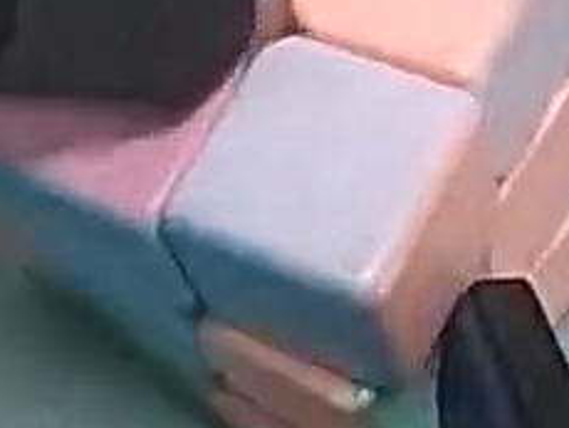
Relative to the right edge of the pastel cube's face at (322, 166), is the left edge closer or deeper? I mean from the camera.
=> deeper
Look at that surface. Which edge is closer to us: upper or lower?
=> the lower edge
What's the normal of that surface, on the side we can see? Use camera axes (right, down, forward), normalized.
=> (-0.24, -0.30, -0.92)
